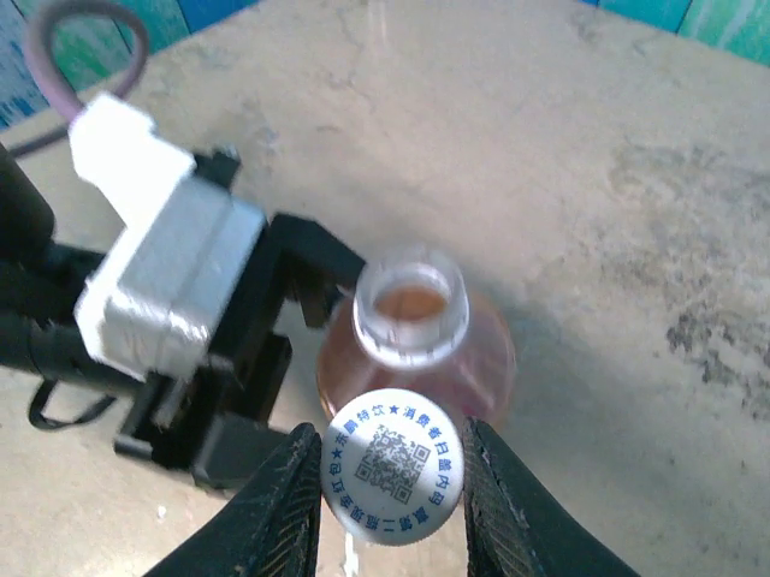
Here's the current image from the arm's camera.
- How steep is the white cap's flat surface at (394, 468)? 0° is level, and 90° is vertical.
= 11°
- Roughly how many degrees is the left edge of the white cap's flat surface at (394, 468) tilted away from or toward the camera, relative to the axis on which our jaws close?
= 3° away from the camera
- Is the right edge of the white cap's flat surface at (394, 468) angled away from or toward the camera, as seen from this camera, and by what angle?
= 3° toward the camera
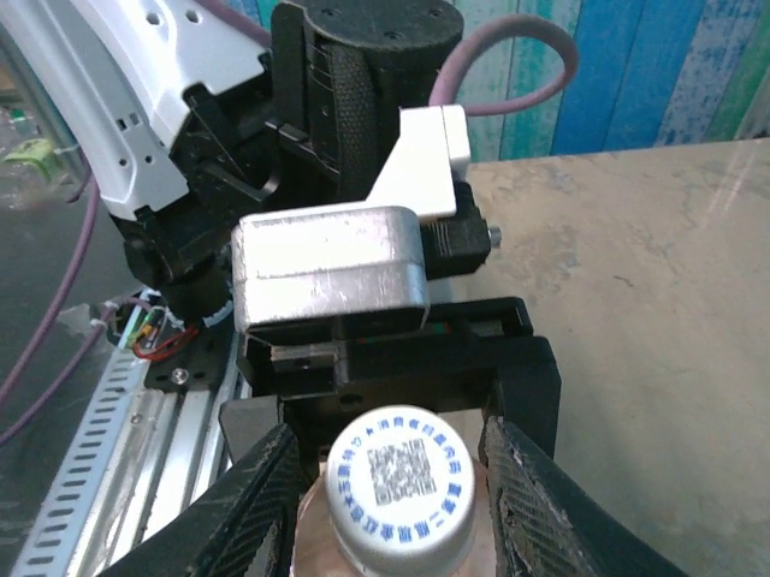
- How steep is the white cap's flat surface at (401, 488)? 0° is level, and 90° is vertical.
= 11°
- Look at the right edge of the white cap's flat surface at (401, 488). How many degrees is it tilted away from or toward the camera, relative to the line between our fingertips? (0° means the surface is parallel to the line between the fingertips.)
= 3° toward the camera
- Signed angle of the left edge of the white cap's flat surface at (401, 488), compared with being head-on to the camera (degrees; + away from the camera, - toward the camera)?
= 3
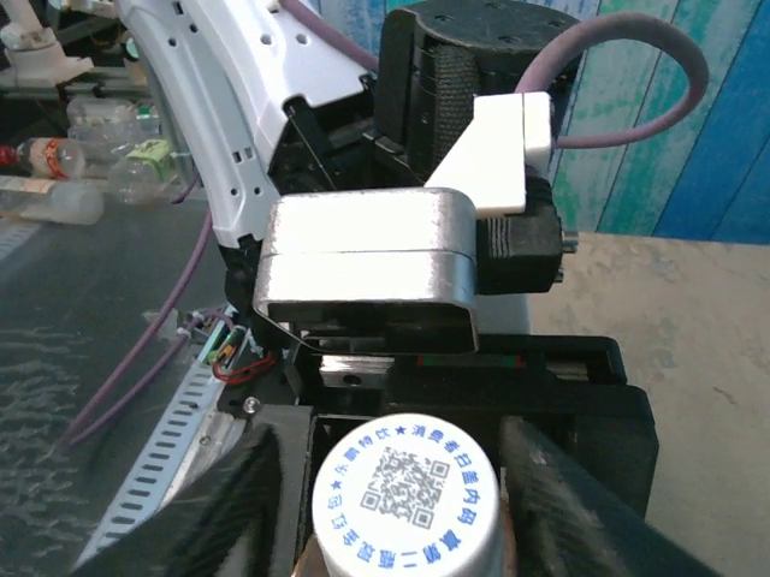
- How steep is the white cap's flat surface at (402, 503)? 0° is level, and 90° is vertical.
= 8°
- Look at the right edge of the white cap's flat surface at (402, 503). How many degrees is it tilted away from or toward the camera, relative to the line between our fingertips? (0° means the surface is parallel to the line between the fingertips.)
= 6° toward the camera
